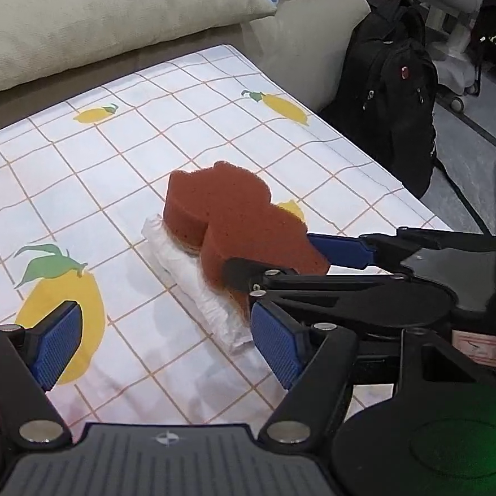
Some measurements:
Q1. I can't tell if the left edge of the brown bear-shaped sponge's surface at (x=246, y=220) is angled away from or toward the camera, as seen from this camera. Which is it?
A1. toward

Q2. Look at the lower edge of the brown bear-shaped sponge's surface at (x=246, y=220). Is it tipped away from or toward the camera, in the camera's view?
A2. toward

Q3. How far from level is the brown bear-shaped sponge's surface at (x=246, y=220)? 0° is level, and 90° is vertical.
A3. 13 deg

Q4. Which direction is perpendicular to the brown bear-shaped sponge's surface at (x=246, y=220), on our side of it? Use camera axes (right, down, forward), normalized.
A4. [0.27, -0.70, -0.66]

